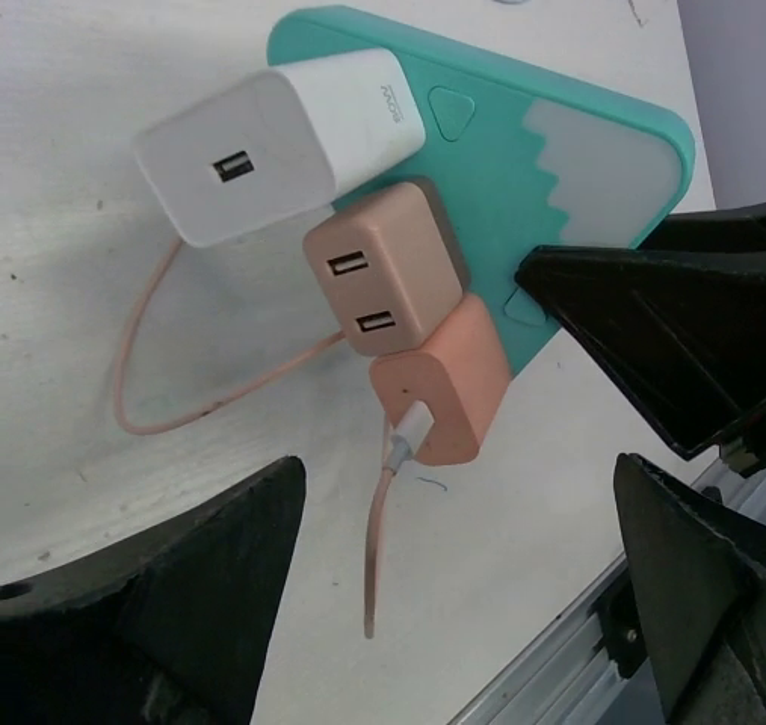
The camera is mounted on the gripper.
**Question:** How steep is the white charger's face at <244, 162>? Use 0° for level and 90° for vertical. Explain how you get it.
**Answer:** Normal (right, down, forward): (-0.27, 0.52, -0.81)
Up: (0.55, -0.05, -0.83)
Result: 60°.

